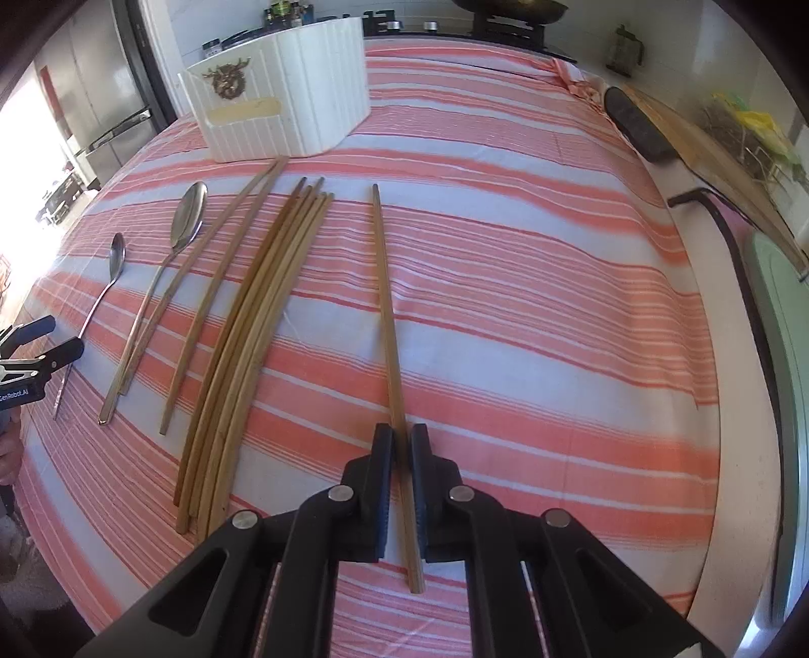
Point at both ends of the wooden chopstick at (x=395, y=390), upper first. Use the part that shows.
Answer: (x=374, y=184) and (x=418, y=593)
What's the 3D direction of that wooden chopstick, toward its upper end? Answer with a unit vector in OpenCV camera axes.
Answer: [-0.11, -0.86, 0.49]
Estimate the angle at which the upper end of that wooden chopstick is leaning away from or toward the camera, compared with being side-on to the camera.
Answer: 30° away from the camera
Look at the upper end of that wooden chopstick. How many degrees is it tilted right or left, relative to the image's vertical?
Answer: 6° left
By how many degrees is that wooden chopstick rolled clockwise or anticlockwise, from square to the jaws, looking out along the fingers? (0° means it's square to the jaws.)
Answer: 8° anticlockwise
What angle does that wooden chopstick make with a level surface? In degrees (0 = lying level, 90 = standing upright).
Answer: 0°
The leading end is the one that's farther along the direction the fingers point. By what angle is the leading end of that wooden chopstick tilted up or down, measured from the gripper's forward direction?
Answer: 49° up
